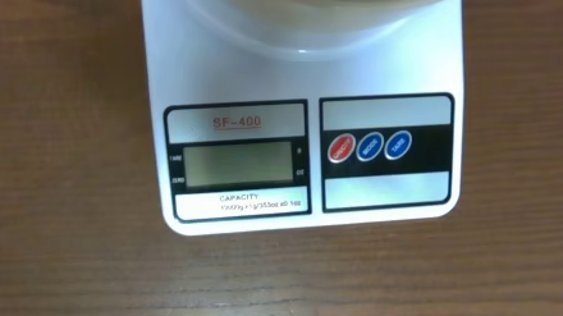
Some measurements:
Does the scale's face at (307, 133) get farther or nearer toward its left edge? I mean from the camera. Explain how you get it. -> Normal (right, down, forward): (0.11, 0.02, -0.99)
Result: nearer
